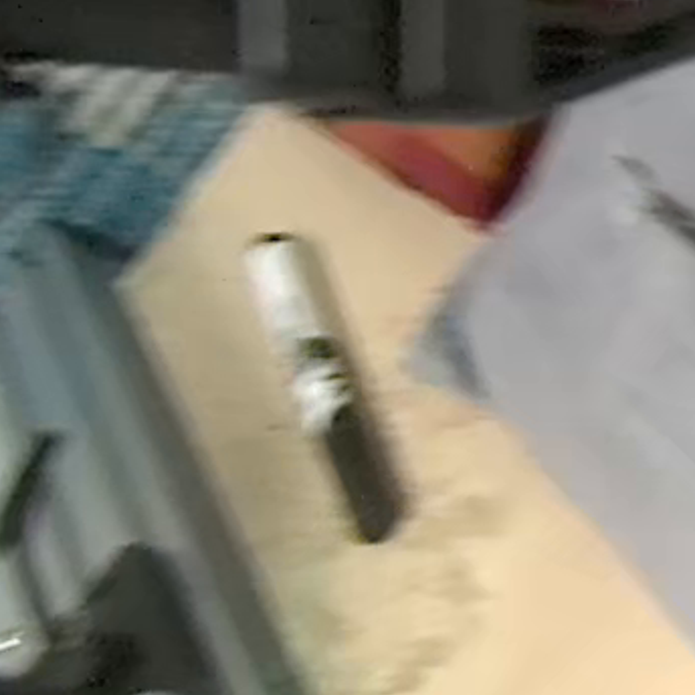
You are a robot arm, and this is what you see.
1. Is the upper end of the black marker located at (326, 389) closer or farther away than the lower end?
Farther away
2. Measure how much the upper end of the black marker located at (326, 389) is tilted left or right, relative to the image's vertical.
23 degrees left
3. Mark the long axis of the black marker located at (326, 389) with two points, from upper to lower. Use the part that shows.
(261, 237) and (389, 536)
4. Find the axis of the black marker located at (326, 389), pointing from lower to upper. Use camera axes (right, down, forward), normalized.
x=-0.26, y=-0.60, z=0.76
